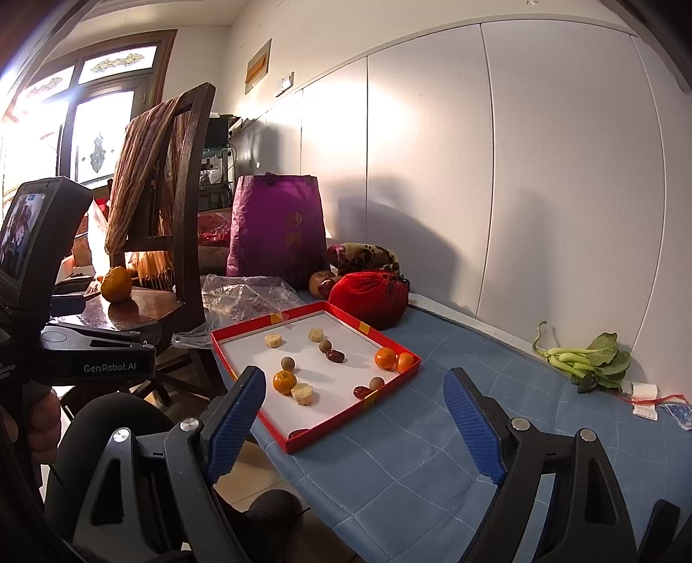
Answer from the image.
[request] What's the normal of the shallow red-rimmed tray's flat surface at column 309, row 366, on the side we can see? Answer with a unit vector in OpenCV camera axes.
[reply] [0.08, -0.93, -0.37]
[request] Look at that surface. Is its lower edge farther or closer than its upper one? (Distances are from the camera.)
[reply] Closer.
